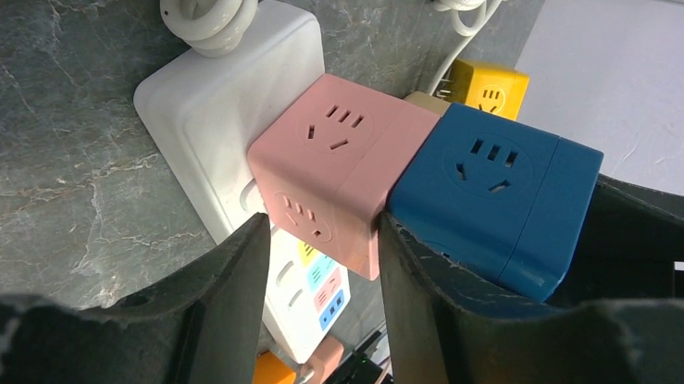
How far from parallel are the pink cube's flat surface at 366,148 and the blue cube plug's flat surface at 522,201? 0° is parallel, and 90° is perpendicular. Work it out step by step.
Normal (right, down, forward): [-0.13, -0.56, -0.81]
Other normal: [-0.06, -0.56, -0.83]
Result: 4 degrees
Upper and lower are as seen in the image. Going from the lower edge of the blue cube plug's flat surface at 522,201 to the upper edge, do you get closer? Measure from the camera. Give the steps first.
Normal (right, down, forward): [-0.06, -0.56, -0.83]
Result: no
